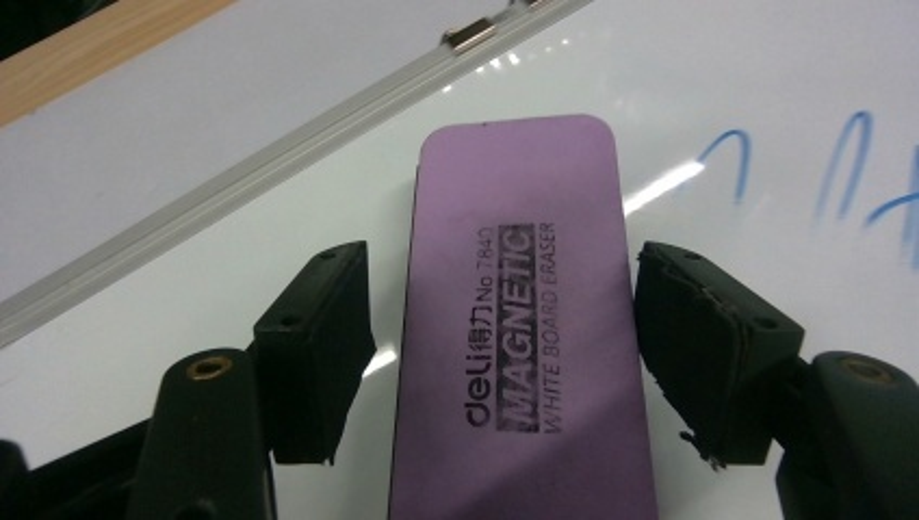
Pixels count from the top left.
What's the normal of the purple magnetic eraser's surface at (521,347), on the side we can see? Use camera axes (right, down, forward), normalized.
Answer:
x=-0.08, y=-0.38, z=-0.92
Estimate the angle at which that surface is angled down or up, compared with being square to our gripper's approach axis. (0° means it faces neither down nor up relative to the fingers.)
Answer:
41 deg up
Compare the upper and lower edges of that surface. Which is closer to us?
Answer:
the lower edge
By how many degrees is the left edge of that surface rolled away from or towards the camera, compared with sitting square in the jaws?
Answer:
5 deg away from the camera
